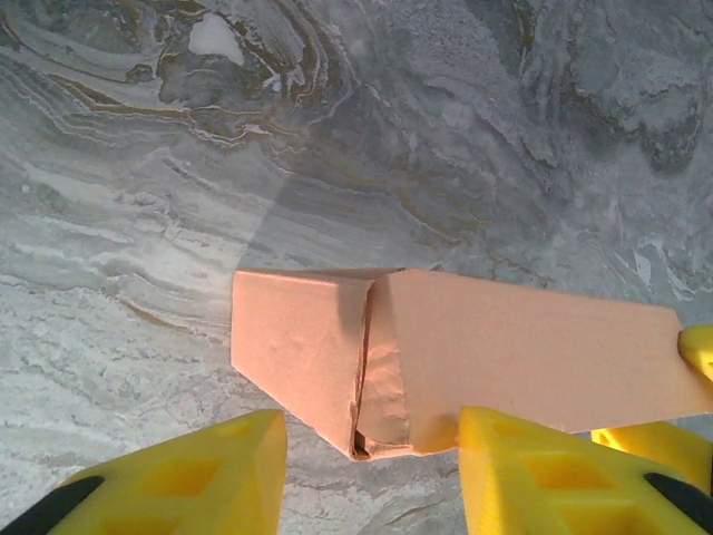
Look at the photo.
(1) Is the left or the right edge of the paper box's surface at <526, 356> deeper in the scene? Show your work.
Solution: Normal (right, down, forward): [0.51, -0.25, -0.82]
Result: right
